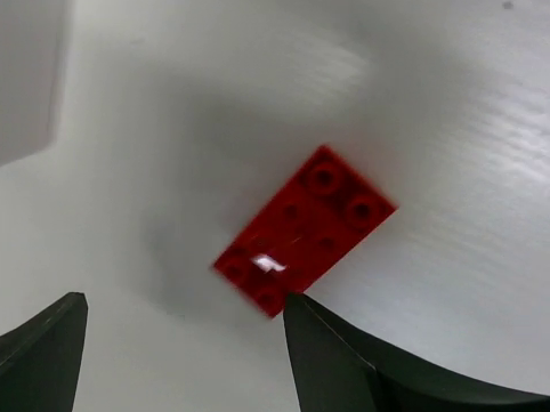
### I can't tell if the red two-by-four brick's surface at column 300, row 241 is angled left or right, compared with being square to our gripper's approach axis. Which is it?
left

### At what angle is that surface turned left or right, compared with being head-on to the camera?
left by 10 degrees

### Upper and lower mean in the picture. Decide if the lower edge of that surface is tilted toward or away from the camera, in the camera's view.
away from the camera

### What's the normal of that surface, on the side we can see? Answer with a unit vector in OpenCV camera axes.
[-0.22, 0.25, -0.94]

